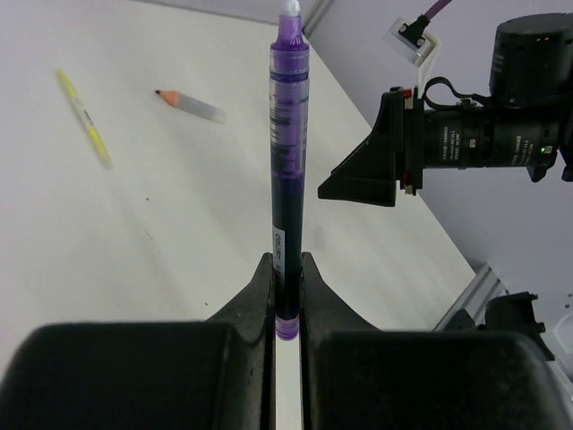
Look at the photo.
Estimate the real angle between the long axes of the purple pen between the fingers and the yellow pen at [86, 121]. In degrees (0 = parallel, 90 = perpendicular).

55 degrees

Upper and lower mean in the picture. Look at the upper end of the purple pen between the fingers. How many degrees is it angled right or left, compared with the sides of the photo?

1 degree right

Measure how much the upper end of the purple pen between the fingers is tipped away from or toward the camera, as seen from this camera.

36 degrees toward the camera

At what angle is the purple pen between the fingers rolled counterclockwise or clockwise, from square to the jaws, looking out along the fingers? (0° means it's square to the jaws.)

1 degree clockwise

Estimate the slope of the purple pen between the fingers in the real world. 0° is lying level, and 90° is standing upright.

54 degrees

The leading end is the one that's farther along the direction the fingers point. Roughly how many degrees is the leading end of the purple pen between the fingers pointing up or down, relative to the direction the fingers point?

75 degrees up

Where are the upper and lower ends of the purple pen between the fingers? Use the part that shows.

[290, 0] and [286, 339]

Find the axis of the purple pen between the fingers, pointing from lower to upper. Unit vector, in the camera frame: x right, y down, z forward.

x=0.01, y=-0.82, z=-0.57

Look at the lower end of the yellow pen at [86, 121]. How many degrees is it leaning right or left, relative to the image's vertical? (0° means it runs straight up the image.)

27 degrees right

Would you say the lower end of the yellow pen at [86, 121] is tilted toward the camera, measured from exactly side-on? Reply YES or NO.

YES

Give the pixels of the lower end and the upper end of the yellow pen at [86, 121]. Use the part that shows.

[110, 168] and [59, 69]

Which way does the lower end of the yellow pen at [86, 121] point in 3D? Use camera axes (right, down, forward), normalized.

x=0.52, y=0.83, z=-0.19

